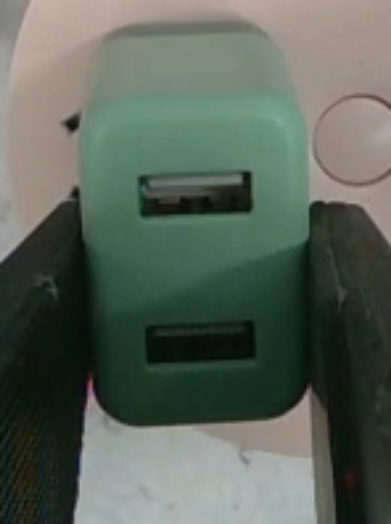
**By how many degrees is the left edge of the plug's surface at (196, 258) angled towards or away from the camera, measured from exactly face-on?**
2 degrees towards the camera

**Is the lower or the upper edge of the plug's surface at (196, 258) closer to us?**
the upper edge

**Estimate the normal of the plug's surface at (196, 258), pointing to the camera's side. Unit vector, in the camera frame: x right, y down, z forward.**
x=0.04, y=0.31, z=-0.95

